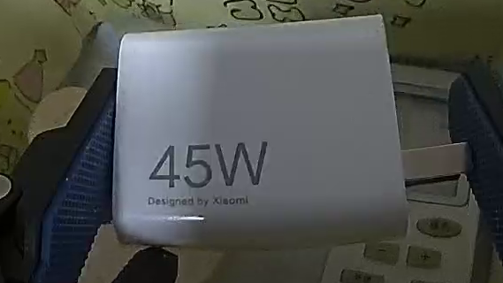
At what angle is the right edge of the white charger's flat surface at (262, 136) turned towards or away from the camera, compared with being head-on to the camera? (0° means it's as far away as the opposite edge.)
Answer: towards the camera by 7°
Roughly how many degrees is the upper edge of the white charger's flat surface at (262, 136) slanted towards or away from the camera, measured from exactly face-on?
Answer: away from the camera by 13°
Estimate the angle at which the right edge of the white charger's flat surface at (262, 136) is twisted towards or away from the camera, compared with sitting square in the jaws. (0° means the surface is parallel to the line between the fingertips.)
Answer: towards the camera by 4°
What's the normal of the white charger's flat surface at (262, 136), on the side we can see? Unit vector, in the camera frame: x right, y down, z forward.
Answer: [-0.14, -0.22, -0.97]
